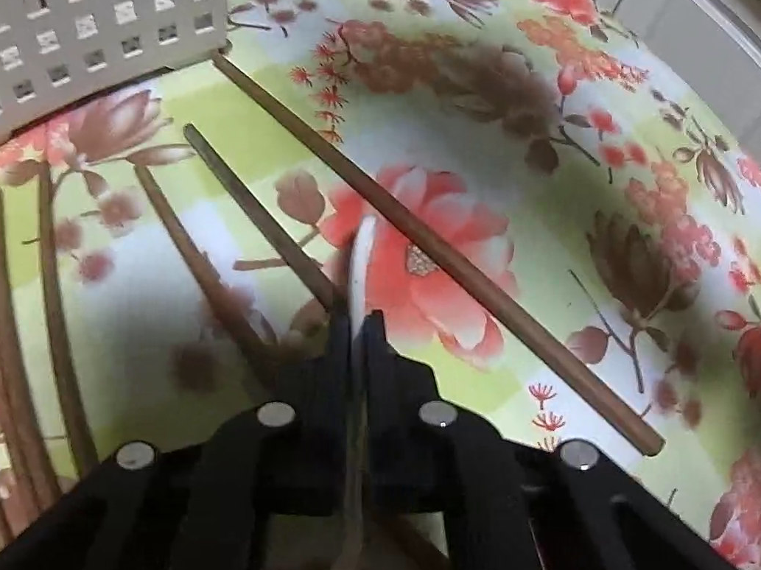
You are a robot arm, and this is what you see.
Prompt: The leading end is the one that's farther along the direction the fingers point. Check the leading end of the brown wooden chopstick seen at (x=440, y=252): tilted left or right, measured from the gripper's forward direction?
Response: Left

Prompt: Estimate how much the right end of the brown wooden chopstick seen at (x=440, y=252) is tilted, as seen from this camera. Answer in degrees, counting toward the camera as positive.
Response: 7

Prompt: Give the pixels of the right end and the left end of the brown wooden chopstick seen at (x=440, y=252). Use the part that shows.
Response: (x=658, y=451) and (x=214, y=56)

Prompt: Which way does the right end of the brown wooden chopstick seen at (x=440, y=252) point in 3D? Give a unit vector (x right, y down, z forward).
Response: [0.73, 0.68, -0.13]

